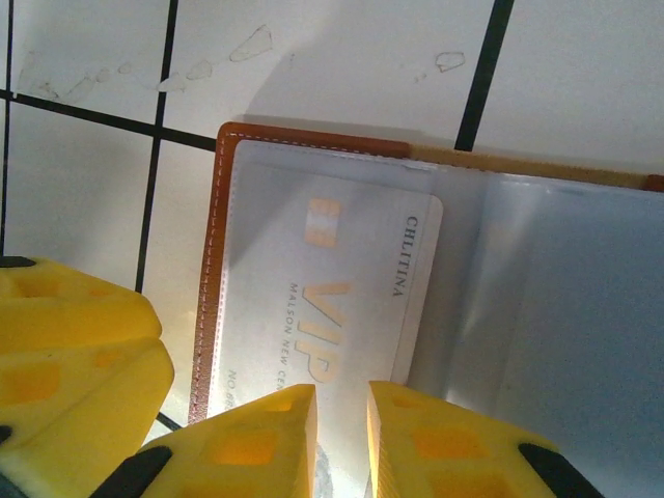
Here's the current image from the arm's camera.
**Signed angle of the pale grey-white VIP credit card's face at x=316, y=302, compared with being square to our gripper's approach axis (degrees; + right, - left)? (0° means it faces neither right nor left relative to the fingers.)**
-30

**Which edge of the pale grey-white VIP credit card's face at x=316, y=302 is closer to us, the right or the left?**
right

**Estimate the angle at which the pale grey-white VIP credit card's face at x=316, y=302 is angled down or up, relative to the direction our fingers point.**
up by 22 deg

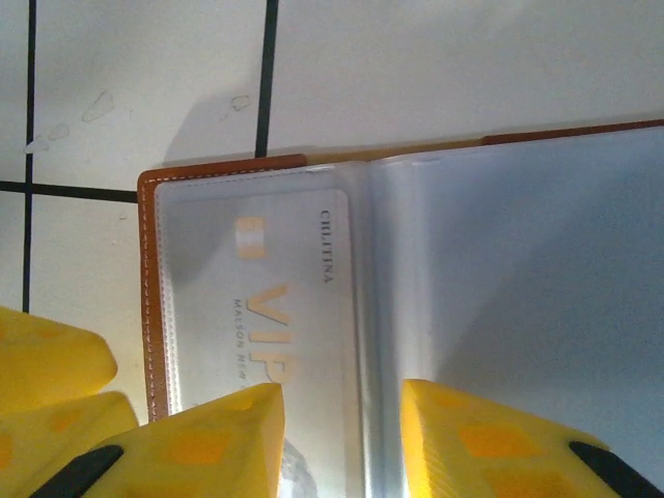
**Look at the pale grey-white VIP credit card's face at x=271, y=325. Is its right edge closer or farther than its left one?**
closer

